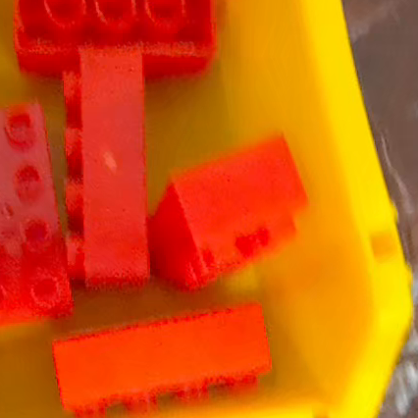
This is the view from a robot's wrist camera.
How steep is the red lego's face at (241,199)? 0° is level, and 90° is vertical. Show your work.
Normal (right, down, forward): x=0.17, y=-0.25, z=-0.95
Up: x=0.20, y=-0.23, z=-0.95
Result: 2°
